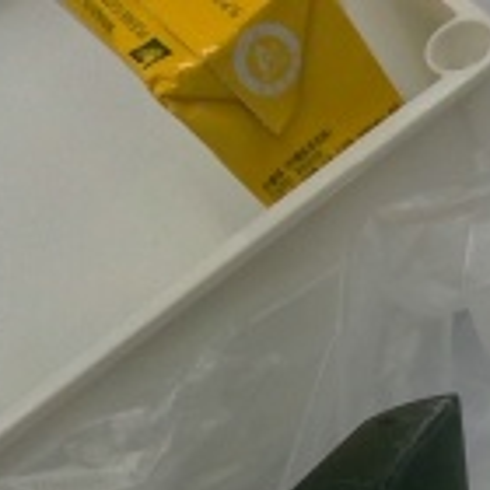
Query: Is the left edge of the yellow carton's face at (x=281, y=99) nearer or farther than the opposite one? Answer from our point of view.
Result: nearer
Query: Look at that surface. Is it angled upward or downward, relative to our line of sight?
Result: downward
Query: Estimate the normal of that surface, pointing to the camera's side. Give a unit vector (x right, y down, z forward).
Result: (0.36, 0.52, -0.77)
